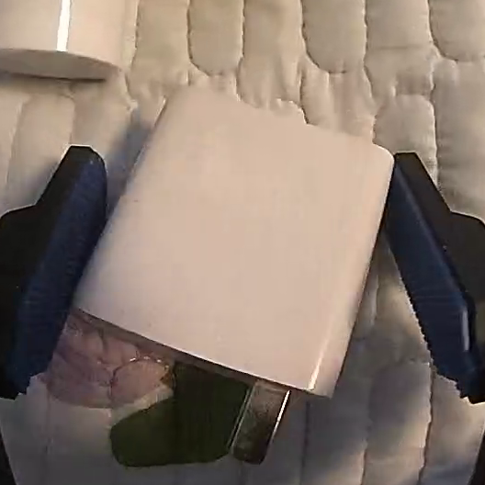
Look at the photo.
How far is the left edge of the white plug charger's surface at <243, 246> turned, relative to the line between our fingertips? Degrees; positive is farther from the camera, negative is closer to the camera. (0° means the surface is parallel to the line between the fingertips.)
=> -2
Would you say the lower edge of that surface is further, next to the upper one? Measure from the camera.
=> No
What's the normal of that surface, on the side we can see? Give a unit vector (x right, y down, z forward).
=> x=0.03, y=-0.21, z=-0.98
